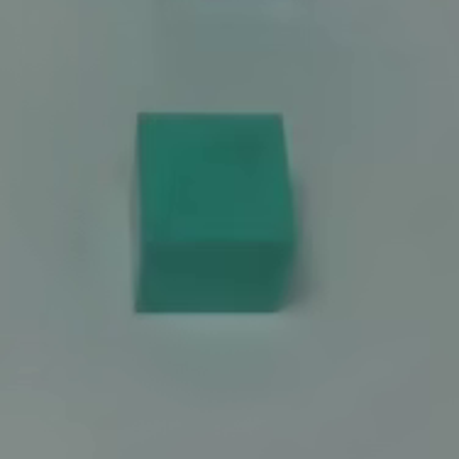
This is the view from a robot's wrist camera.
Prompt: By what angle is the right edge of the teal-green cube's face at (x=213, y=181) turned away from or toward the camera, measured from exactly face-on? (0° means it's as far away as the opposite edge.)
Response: Away by 5°

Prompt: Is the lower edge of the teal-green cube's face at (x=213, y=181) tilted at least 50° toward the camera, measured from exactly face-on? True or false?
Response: False

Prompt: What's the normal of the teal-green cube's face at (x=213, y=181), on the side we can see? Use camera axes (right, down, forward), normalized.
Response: [0.08, -0.51, -0.86]

